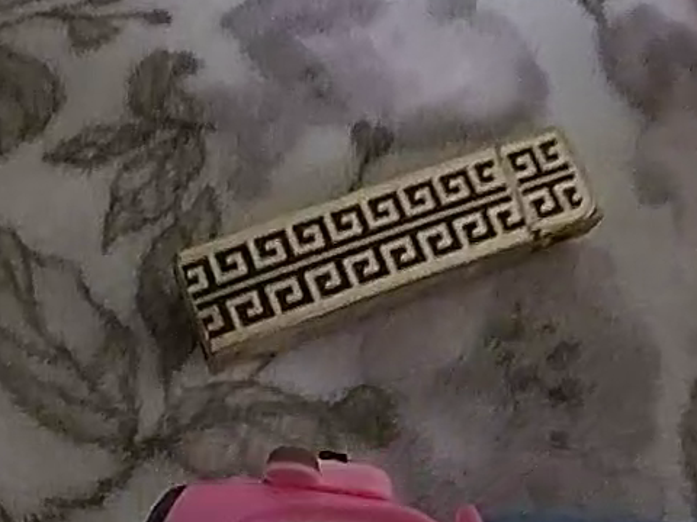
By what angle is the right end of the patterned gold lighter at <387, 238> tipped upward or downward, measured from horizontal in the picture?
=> 21° upward
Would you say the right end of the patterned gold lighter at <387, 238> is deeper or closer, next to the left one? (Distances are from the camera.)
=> deeper
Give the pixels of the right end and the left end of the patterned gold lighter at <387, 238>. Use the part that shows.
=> <584, 166> and <190, 315>
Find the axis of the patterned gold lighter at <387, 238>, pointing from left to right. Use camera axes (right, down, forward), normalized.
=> (0.91, -0.35, 0.24)
